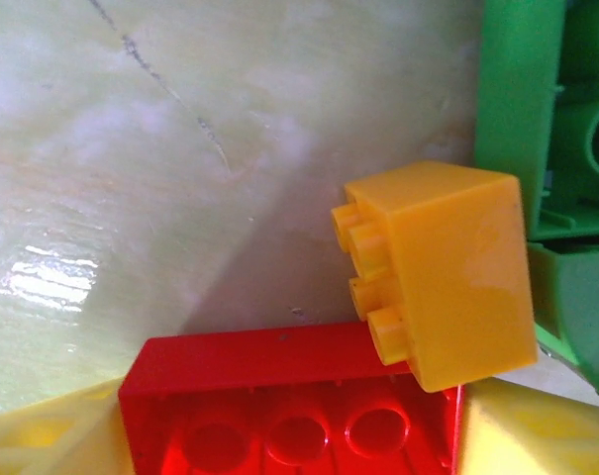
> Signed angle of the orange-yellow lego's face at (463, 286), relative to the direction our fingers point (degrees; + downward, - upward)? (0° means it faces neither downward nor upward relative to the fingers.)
-10
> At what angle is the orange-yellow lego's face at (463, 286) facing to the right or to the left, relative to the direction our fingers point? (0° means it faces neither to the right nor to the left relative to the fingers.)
2 degrees to the right
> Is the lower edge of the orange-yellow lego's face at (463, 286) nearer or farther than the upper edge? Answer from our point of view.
farther
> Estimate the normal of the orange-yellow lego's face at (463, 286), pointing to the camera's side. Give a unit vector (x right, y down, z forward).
[0.07, 0.25, -0.97]
